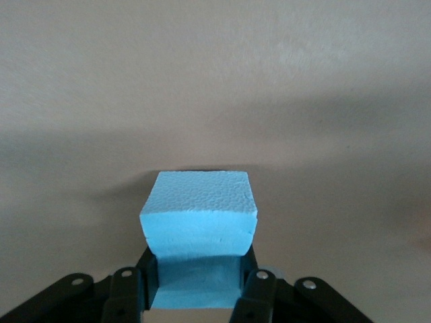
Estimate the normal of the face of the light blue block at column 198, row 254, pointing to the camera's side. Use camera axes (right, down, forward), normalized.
[0.02, 0.34, -0.94]

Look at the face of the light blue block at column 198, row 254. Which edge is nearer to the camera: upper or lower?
Upper.

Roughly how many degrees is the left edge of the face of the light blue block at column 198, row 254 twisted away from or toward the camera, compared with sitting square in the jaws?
1 degree toward.

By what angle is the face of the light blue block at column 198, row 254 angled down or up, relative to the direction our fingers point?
16 degrees down.

